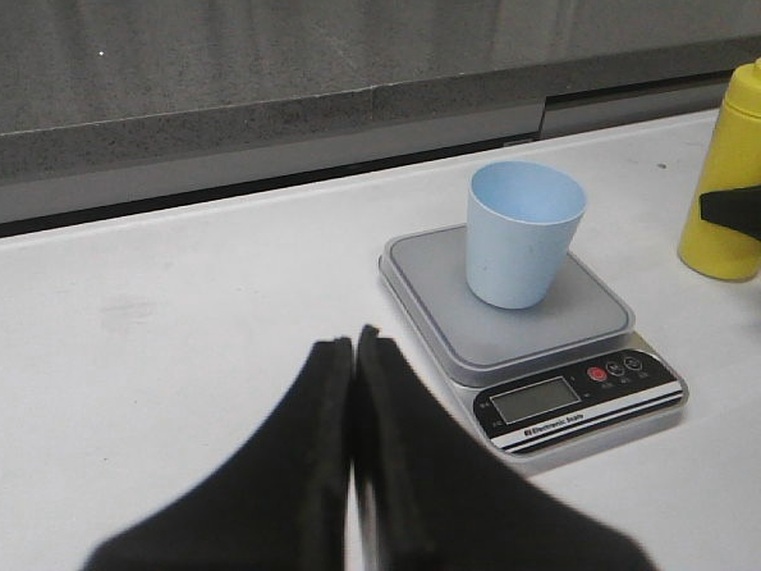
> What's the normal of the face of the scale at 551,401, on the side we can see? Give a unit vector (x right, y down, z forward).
[0.11, -0.68, -0.73]
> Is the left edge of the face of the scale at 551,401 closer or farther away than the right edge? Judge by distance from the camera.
Closer.
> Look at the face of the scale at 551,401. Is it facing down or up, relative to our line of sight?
Up.
